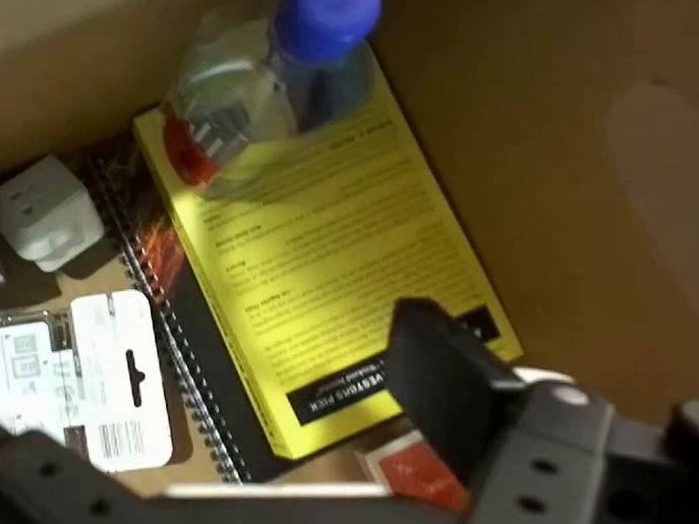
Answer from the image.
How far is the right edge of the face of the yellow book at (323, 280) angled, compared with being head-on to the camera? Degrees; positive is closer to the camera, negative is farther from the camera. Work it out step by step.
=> Normal (right, down, forward): [0.34, -0.09, -0.94]
Result: -18
